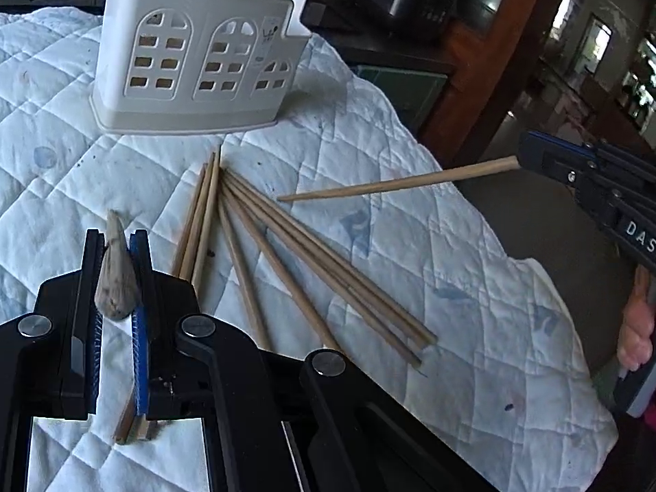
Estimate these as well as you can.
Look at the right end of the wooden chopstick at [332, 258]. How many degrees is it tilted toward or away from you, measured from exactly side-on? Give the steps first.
Ends: right [434, 344]; left [225, 173]
Axis, left to right (right, down, forward): (0.78, 0.62, 0.03)
Result: 4 deg away
